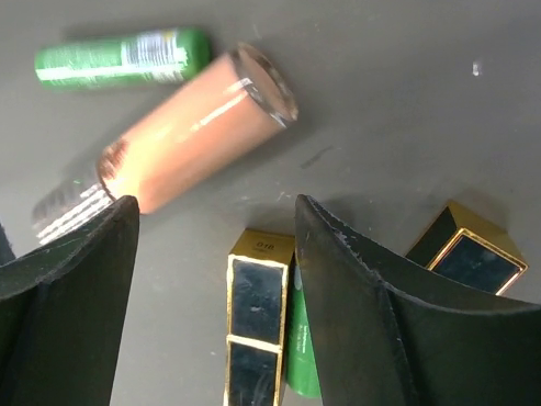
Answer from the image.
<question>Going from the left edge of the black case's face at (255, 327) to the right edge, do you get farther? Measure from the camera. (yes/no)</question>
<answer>no</answer>
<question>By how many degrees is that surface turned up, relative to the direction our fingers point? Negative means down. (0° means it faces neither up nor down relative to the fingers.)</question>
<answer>34</answer>
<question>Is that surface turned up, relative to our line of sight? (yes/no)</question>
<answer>no</answer>
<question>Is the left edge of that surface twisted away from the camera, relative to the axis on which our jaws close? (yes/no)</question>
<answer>yes</answer>
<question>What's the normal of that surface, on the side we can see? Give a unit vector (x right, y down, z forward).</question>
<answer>[-0.20, 0.37, -0.91]</answer>
